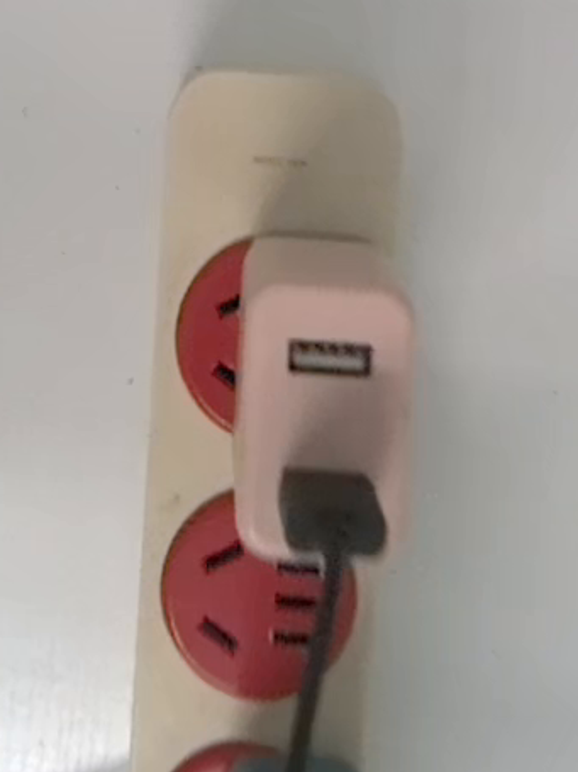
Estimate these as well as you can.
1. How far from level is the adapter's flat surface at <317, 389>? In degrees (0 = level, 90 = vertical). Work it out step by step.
Normal (right, down, forward): x=0.01, y=0.22, z=-0.97
Up: x=0.02, y=0.25, z=-0.97
Result: 1 degree.
